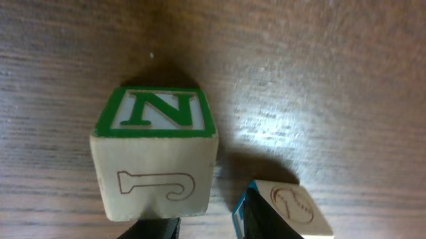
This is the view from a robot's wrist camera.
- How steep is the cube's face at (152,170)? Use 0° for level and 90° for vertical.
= 4 degrees
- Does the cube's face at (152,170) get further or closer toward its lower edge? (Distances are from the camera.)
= further
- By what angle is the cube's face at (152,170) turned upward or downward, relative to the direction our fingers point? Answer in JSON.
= {"direction": "down", "degrees": 3}
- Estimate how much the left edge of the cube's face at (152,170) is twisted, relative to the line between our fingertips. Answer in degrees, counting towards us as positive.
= 11
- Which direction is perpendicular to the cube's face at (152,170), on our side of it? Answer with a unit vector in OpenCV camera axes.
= [0.18, 0.45, -0.87]
